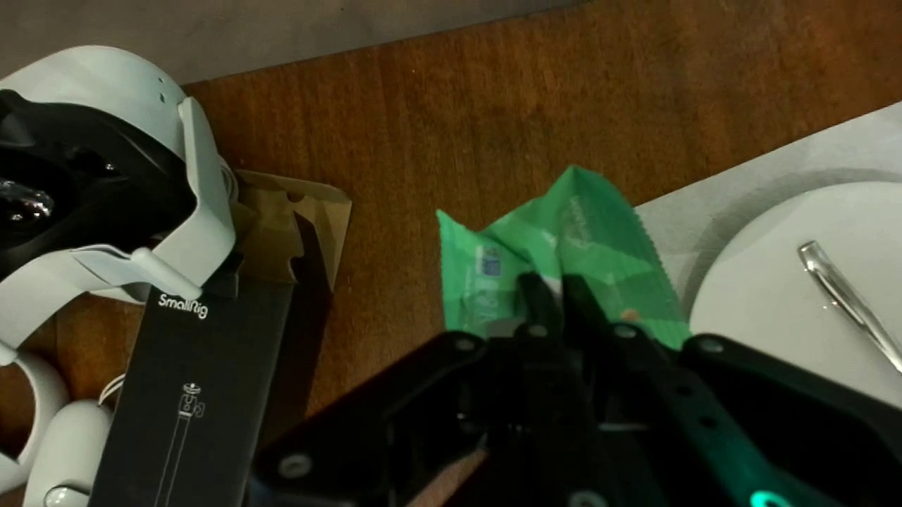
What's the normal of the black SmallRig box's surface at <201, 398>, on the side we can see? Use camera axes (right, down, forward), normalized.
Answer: [-0.09, -0.17, -0.98]
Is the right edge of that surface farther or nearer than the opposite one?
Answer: nearer
